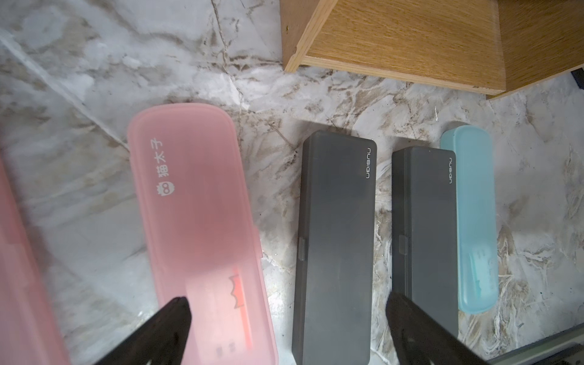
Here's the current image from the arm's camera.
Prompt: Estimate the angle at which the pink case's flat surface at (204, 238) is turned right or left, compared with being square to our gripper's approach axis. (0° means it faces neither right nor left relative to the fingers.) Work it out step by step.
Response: Normal (right, down, forward): (0.36, -0.07, -0.93)
Fingers: (-0.02, -0.42, 0.91)
Result: right by 23°

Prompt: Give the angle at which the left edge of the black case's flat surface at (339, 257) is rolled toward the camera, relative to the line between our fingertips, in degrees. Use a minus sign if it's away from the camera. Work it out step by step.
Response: Normal (right, down, forward): (0.32, -0.07, -0.94)
Line between the fingertips: (1.00, 0.00, 0.02)
Result: 18

